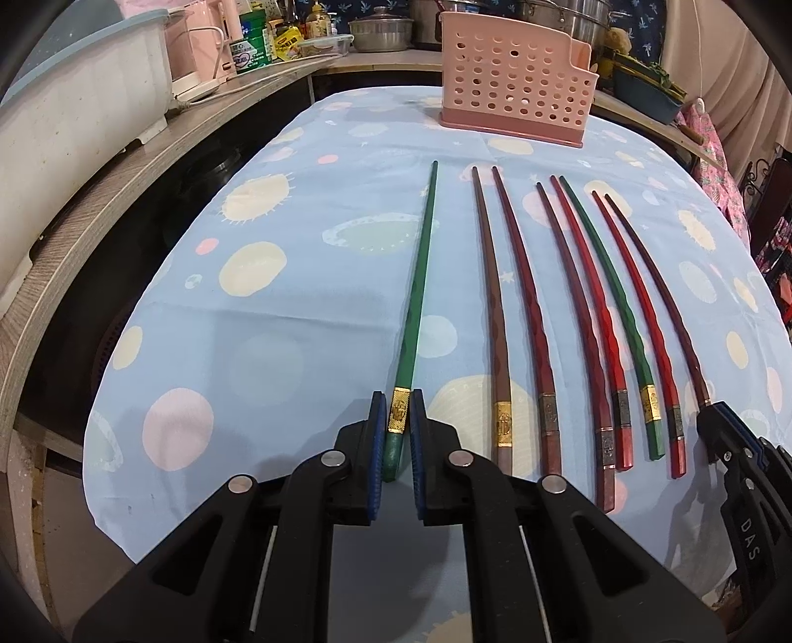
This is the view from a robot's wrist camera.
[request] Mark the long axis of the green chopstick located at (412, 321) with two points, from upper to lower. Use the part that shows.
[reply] (435, 160) and (386, 481)
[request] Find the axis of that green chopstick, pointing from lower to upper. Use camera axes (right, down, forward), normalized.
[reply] (0.16, -0.82, 0.54)
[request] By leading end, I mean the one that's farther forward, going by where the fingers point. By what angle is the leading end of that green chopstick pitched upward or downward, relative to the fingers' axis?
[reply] Up by 41 degrees.
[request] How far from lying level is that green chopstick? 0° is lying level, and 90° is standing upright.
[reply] 0 degrees.
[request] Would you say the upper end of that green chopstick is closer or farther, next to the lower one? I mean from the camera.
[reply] Farther.
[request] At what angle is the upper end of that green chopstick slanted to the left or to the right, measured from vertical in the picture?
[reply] Right by 9 degrees.
